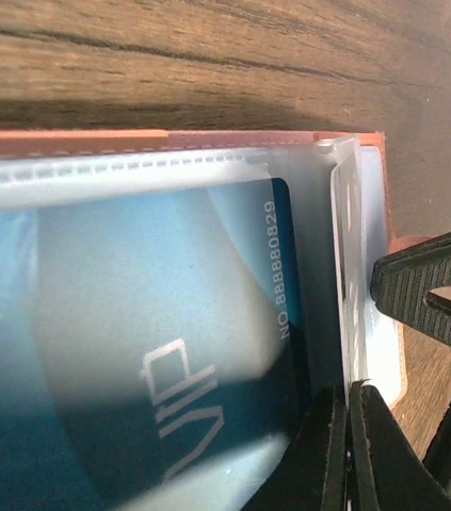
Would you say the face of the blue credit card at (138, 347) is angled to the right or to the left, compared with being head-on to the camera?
To the right

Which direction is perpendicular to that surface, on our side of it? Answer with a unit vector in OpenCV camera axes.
(0.70, 0.00, -0.71)

